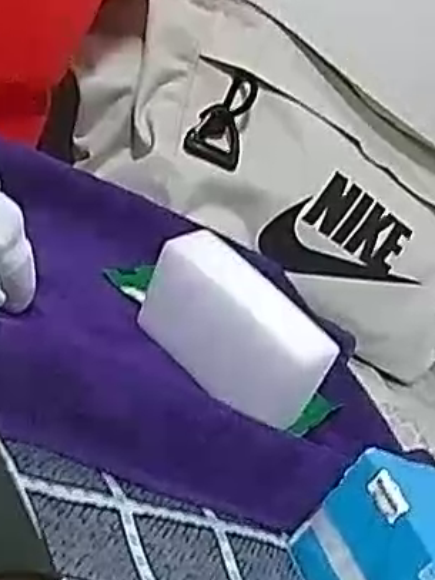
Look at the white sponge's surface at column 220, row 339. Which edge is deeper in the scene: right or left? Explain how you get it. Normal (right, down, forward): [-0.60, 0.18, -0.78]
Result: Left
